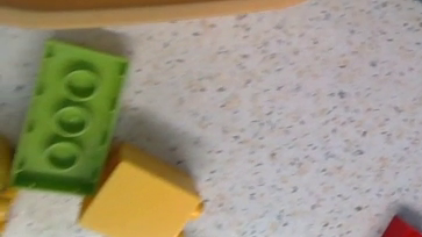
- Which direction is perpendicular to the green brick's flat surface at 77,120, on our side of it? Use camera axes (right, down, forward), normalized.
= (0.15, 0.21, -0.97)
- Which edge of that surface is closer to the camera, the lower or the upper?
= upper
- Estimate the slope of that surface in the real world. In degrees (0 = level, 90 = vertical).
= 1 deg
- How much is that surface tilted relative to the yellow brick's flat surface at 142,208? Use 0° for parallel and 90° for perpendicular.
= 0 deg
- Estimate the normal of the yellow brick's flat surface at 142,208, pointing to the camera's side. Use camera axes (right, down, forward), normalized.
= (0.15, 0.21, -0.97)
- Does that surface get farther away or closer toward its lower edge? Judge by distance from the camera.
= farther away
